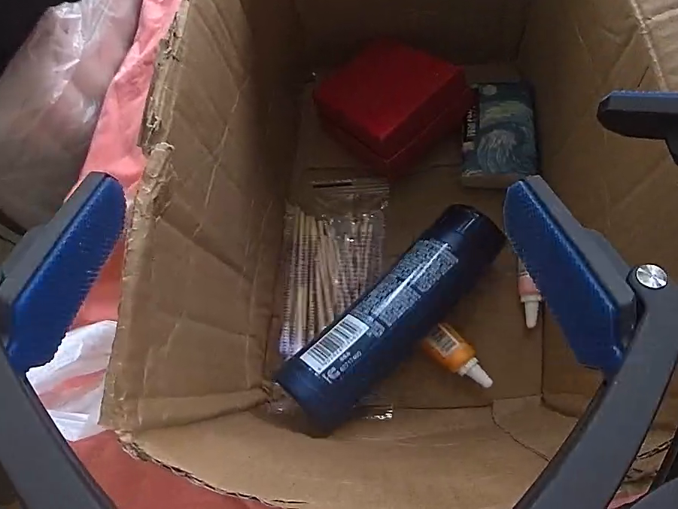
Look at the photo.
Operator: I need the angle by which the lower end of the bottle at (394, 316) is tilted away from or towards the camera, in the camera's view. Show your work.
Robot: Ends: lower (295, 409); upper (482, 213)
Axis, upper to lower (right, down, forward): (-0.69, 0.68, -0.23)
Result: 13° towards the camera.
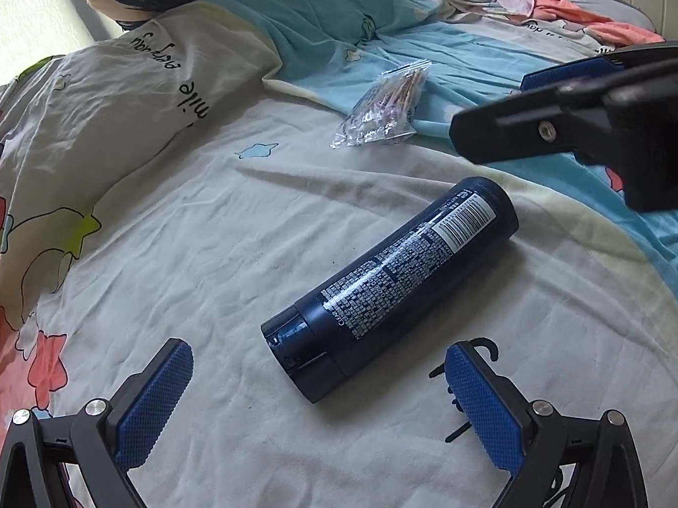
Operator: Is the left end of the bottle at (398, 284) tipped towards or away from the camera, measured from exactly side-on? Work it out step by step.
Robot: Ends: left (285, 370); right (503, 190)
Axis, right to left (right, down, forward): (-0.79, 0.58, -0.20)
Result: Towards the camera.
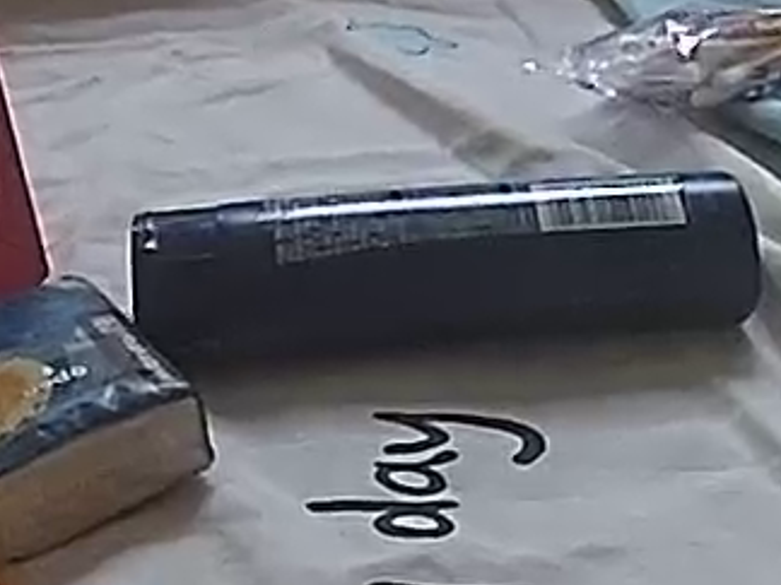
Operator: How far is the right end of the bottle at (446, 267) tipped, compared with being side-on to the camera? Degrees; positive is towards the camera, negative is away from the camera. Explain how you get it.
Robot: Ends: right (760, 241); left (132, 305)
Axis, left to right (right, down, forward): (0.99, -0.11, 0.05)
Result: -5
